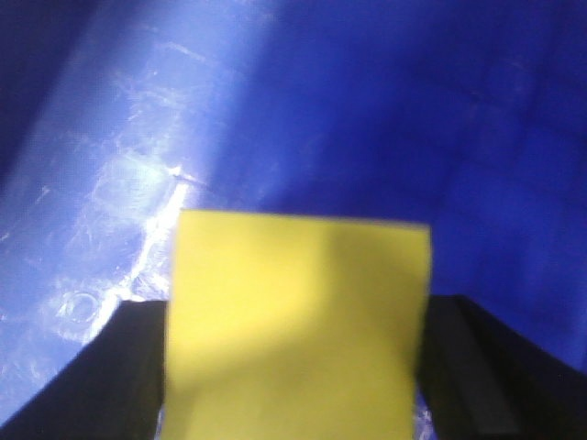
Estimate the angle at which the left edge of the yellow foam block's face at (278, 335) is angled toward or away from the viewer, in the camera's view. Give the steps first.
Normal (right, down, forward): (0.11, -0.10, -0.99)
Result: toward by 4°
